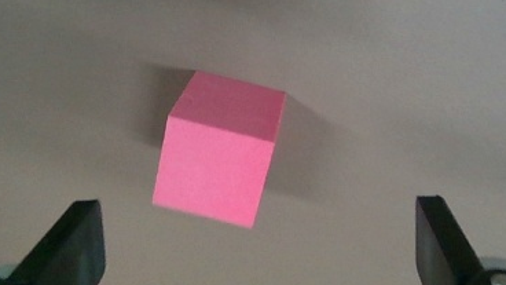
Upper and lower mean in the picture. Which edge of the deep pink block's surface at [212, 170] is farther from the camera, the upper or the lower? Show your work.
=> Normal (right, down, forward): [-0.18, 0.43, -0.88]
Result: Lower
